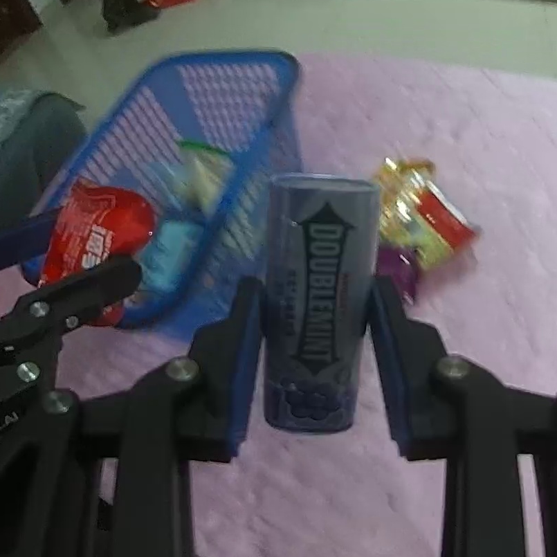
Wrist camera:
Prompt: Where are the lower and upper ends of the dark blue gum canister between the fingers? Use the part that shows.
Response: column 308, row 434 and column 328, row 175

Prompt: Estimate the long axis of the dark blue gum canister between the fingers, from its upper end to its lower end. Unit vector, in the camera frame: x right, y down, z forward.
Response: x=-0.05, y=0.96, z=0.29

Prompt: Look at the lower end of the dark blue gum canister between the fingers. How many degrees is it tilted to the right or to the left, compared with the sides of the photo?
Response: left by 4°

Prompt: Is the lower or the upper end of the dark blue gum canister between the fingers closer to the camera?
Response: upper

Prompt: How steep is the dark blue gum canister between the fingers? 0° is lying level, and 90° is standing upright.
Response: 42°

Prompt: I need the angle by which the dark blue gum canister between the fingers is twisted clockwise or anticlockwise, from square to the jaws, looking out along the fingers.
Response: clockwise by 4°

